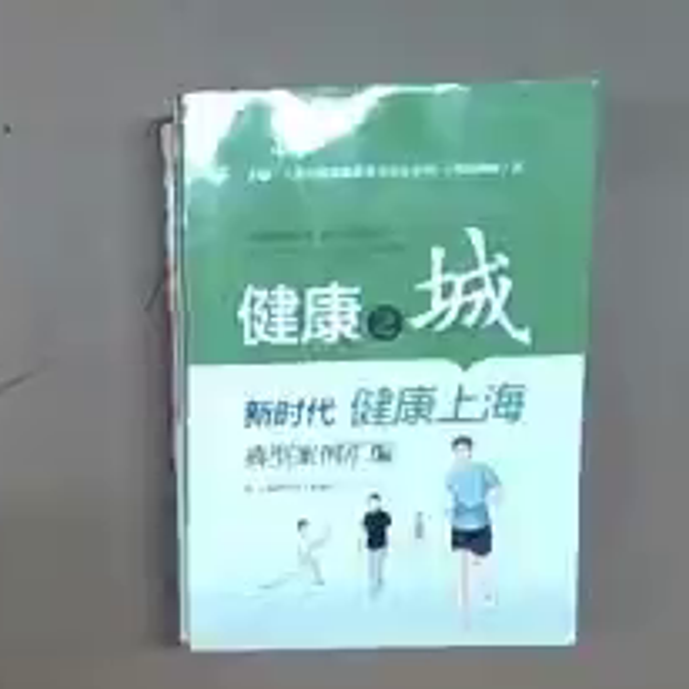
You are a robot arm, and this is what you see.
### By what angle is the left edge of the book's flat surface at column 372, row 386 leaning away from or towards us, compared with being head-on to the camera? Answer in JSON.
{"direction": "towards", "degrees": 12}

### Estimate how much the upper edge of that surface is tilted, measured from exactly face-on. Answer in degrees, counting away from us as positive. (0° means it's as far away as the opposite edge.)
-4

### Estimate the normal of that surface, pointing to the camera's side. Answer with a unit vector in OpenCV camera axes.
x=0.19, y=0.03, z=-0.98

